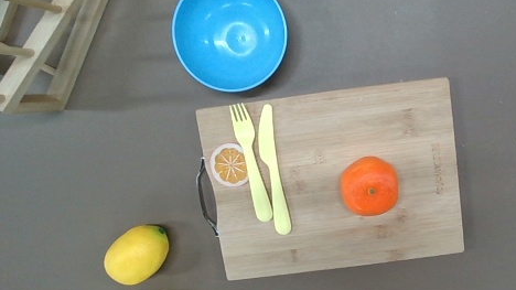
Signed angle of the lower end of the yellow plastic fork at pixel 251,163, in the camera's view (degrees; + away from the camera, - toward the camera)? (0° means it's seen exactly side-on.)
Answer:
7
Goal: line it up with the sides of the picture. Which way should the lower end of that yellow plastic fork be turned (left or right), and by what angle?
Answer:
Turn it 13° left
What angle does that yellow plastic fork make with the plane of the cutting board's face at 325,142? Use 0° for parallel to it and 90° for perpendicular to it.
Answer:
0°
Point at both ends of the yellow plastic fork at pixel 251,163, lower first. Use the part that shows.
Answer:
265,221 and 238,103
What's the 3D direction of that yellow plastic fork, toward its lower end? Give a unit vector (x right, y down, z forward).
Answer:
[0.21, 0.97, 0.09]
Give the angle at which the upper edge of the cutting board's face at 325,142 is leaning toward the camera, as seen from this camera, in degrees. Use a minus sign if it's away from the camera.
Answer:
7
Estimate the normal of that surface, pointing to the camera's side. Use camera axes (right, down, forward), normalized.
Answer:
[-0.21, 0.13, -0.97]
